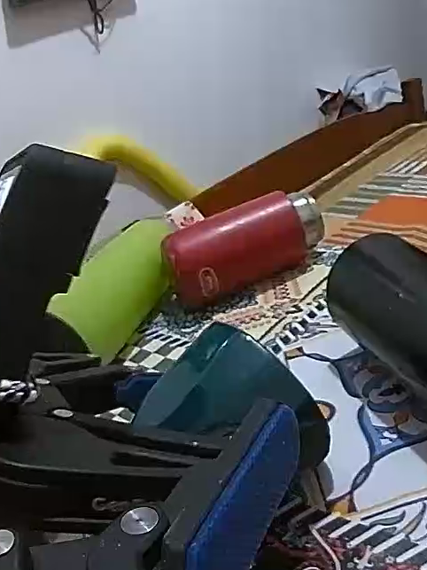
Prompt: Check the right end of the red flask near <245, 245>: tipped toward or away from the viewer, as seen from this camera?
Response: away

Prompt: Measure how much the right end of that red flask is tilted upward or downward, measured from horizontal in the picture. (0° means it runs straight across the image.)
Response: 24° up

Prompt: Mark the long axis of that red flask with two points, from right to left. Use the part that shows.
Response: <320, 212> and <170, 280>

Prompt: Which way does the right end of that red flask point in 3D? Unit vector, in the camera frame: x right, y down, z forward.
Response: [0.90, -0.41, 0.16]

